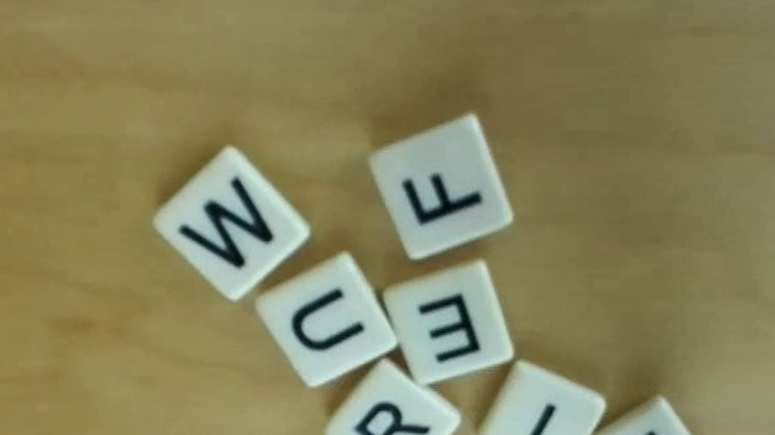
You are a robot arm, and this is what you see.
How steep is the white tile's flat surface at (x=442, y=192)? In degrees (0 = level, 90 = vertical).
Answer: 1°.
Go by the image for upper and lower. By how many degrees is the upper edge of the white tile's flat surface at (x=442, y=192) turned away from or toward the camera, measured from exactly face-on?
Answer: Toward the camera by 14°.
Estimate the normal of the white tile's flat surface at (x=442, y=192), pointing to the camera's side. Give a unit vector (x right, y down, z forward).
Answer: x=-0.09, y=0.27, z=-0.96
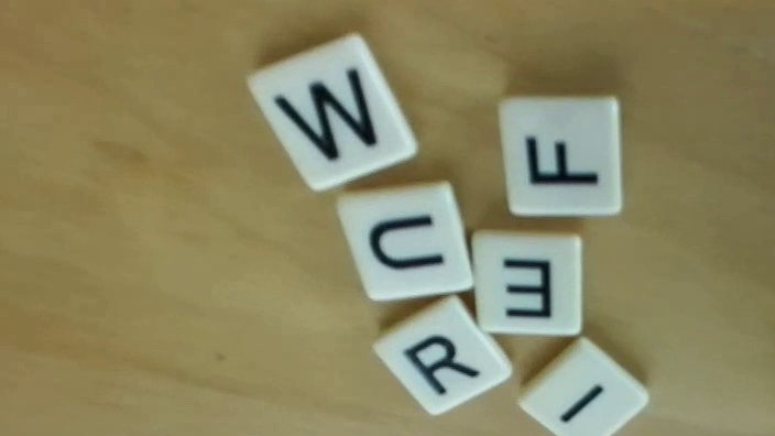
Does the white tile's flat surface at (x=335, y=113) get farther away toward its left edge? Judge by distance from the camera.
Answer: Yep.
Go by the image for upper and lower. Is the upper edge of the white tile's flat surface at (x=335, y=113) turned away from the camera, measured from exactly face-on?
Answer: Nope.
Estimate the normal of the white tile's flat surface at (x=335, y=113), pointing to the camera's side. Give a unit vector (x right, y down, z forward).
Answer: x=-0.22, y=0.32, z=-0.92
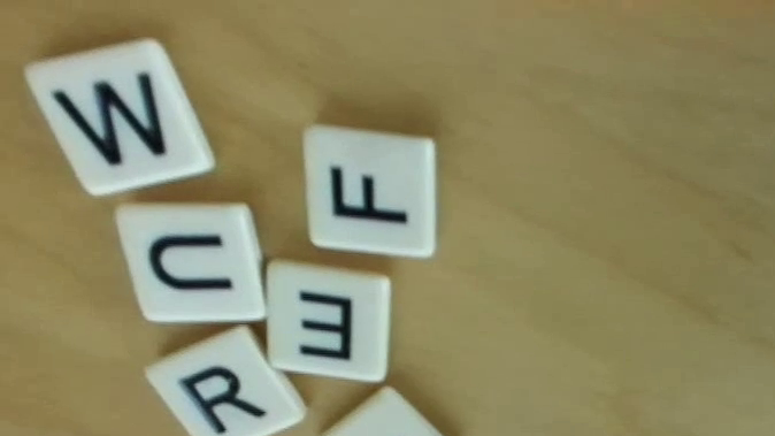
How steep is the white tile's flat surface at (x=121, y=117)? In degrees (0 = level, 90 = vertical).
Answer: 2°.
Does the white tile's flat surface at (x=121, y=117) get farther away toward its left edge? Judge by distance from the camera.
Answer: Yep.
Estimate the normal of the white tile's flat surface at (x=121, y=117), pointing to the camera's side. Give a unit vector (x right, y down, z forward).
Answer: x=-0.21, y=0.18, z=-0.96
